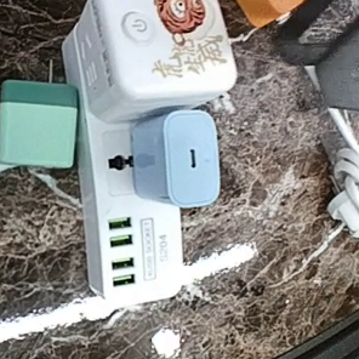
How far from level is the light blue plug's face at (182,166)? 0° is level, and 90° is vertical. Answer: 3 deg
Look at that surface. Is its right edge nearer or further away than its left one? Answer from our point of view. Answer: Further away
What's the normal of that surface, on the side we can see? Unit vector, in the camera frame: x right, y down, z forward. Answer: [0.41, 0.02, -0.91]
